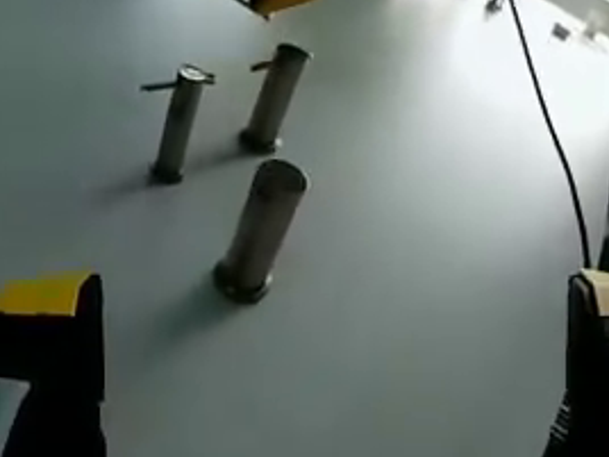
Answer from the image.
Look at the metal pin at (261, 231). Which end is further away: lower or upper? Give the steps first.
Ends: upper (288, 162); lower (233, 300)
Axis, lower to upper (right, down, forward): (0.33, -0.70, -0.64)
Result: lower
